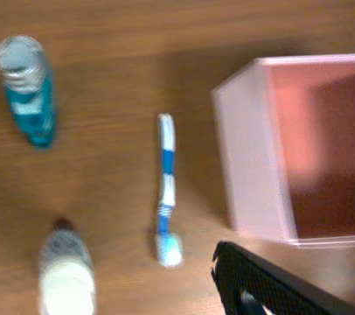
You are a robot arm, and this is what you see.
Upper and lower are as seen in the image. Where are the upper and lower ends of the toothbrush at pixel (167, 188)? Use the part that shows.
(169, 113) and (164, 266)

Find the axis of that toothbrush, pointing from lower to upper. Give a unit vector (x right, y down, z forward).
[0.02, -0.98, 0.18]

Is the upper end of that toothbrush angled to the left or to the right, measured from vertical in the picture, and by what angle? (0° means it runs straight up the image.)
2 degrees right

